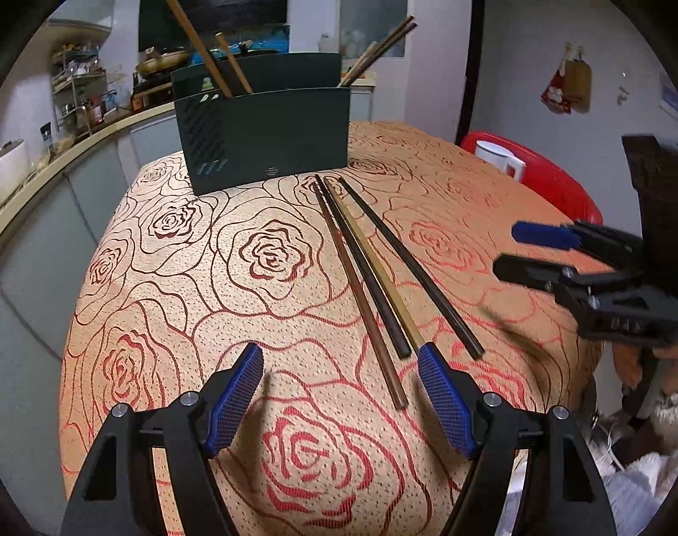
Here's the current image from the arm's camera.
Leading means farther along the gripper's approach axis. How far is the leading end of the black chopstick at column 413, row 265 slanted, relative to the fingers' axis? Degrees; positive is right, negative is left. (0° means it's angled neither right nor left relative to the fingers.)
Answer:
-22
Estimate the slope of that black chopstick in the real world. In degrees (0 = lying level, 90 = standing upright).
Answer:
1°
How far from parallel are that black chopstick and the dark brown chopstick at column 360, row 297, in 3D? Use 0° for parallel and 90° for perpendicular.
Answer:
5°
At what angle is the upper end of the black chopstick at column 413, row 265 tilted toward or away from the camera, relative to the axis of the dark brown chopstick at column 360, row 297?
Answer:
3° toward
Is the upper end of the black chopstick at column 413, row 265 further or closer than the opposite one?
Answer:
Further
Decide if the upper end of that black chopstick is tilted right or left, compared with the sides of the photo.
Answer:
Left
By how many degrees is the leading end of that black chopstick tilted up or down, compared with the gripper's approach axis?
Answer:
30° up
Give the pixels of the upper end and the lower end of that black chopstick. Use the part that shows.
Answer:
column 338, row 178 and column 480, row 358
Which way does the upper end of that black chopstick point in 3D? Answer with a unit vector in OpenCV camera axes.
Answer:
[-0.33, -0.64, 0.69]
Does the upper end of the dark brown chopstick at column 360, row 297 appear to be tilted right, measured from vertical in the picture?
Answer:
No
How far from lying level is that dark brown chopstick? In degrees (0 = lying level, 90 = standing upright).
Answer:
0°
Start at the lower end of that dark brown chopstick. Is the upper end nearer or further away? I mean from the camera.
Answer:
Further away
